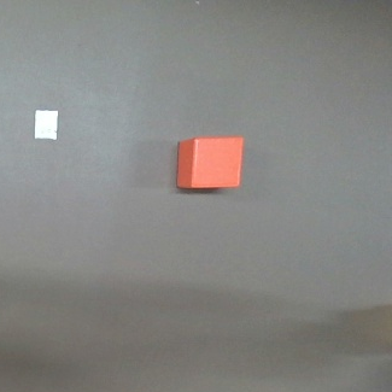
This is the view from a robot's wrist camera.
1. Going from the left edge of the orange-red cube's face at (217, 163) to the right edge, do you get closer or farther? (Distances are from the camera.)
Farther
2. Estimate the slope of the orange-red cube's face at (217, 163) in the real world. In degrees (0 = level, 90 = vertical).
2 degrees
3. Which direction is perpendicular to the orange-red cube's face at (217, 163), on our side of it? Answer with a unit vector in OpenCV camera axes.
(0.30, 0.02, -0.95)
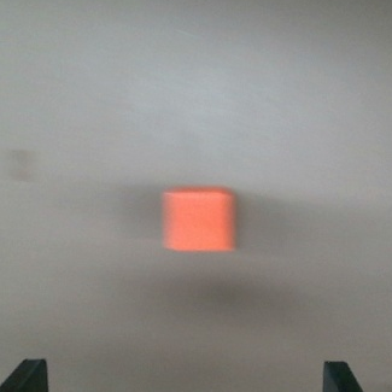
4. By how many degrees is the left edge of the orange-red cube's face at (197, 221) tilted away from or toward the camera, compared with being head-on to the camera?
Away by 7 degrees
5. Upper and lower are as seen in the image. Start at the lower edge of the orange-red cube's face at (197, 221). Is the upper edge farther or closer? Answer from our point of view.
Closer
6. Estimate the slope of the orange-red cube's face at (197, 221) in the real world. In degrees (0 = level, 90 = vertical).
3 degrees
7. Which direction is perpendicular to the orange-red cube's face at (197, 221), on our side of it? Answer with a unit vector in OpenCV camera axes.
(-0.13, 0.12, -0.99)
